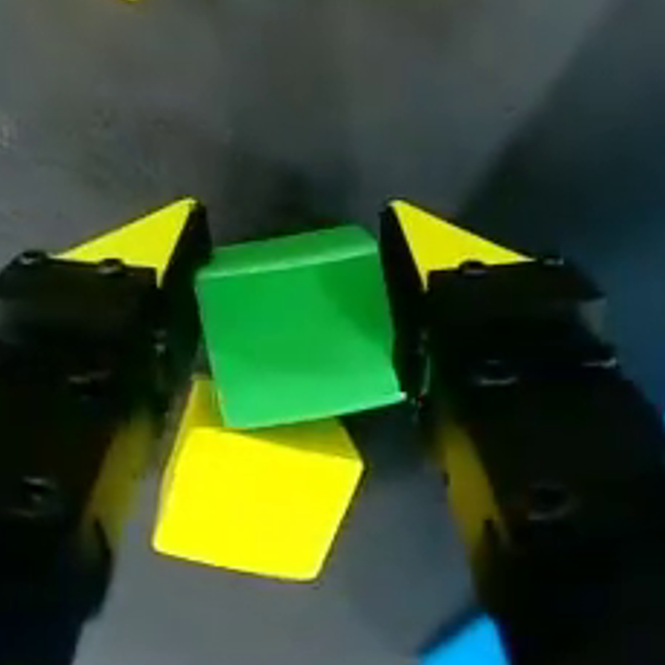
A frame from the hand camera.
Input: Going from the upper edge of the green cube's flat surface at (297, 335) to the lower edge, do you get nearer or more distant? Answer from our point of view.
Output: more distant
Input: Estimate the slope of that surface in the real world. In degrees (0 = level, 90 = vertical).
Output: 2°
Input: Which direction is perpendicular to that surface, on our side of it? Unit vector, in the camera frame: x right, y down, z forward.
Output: [0.13, 0.23, -0.96]
